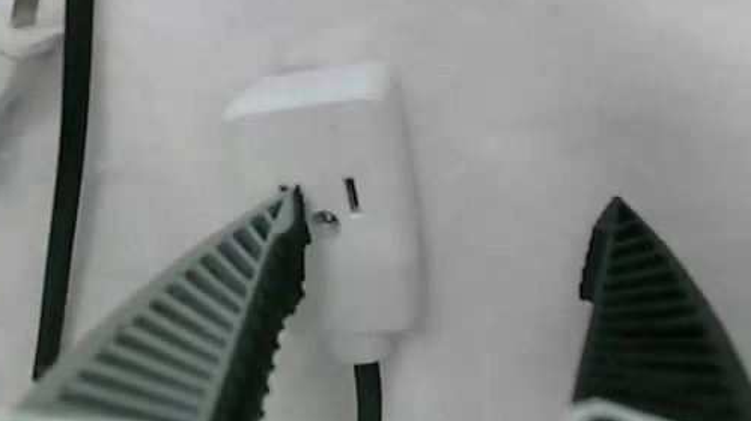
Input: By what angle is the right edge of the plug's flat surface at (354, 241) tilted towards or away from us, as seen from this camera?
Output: 4 degrees towards us
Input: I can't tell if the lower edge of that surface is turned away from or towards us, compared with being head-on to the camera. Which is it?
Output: away from us
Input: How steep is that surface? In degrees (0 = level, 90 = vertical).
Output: 3 degrees
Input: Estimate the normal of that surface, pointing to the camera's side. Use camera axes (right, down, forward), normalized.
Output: (-0.03, 0.52, -0.86)
